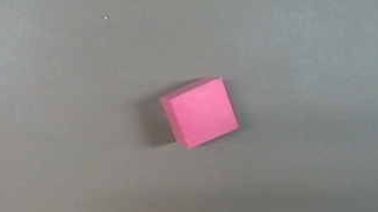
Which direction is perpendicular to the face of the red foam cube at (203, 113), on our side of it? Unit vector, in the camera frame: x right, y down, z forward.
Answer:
x=0.20, y=0.05, z=-0.98
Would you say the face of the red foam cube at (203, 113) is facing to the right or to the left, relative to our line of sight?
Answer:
right
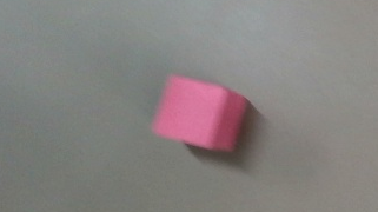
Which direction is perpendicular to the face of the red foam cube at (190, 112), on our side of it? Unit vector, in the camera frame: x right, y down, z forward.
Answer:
x=-0.45, y=-0.18, z=-0.87
